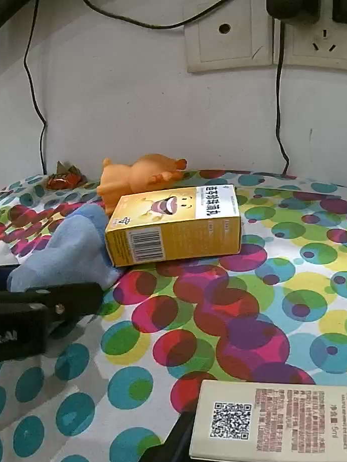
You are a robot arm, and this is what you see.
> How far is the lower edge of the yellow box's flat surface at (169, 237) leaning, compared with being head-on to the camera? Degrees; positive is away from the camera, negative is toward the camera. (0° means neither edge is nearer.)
29
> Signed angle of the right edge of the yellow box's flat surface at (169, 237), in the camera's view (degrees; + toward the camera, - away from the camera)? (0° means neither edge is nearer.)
7
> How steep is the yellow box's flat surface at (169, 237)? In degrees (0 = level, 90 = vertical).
86 degrees
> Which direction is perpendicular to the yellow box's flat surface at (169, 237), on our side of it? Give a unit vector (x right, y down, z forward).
[-0.10, 0.46, -0.88]
